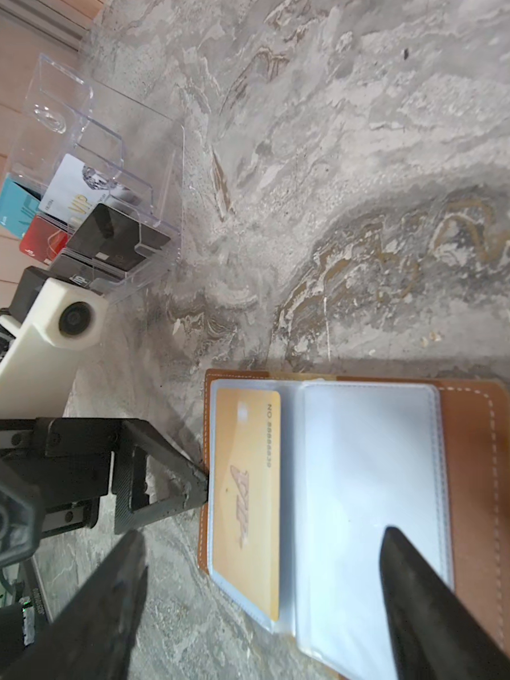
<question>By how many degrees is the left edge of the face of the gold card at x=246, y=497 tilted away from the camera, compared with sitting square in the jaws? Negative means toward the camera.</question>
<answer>53</answer>
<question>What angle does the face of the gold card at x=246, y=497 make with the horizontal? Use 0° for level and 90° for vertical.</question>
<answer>3°</answer>
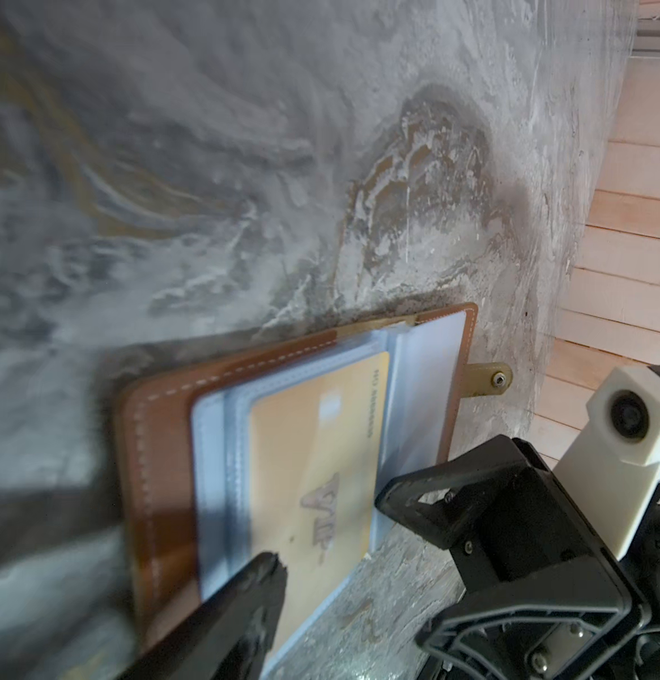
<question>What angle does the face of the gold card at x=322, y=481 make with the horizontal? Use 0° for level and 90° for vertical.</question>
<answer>1°</answer>
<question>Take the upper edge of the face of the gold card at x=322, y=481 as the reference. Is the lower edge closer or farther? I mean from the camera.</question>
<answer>farther</answer>
